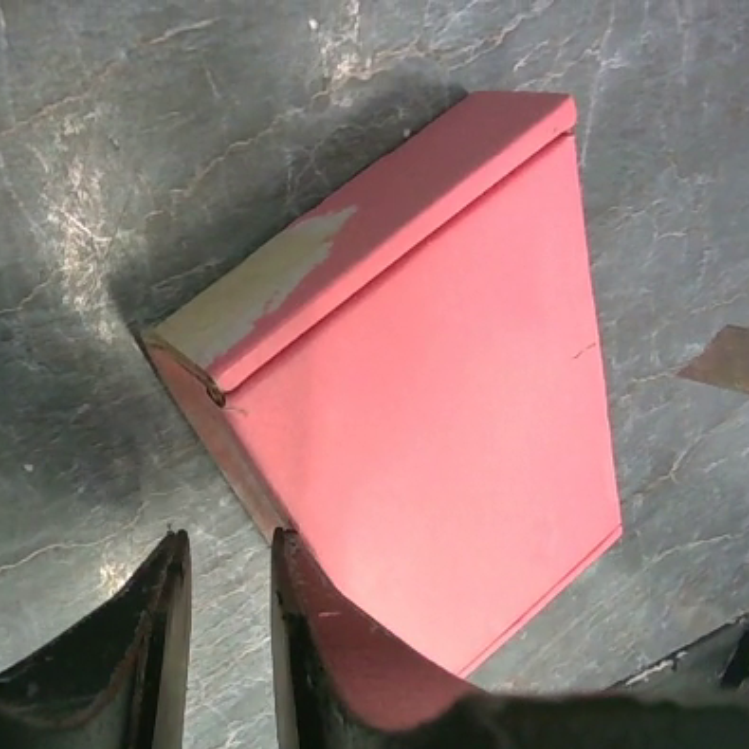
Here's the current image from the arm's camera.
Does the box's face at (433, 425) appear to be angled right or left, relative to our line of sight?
Right.

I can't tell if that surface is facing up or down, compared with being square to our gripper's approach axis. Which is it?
Up.

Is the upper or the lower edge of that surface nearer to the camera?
The upper edge.

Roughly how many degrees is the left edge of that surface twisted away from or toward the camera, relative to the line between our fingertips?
Toward the camera by 28°.

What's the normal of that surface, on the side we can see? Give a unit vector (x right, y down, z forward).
[0.61, 0.34, -0.71]

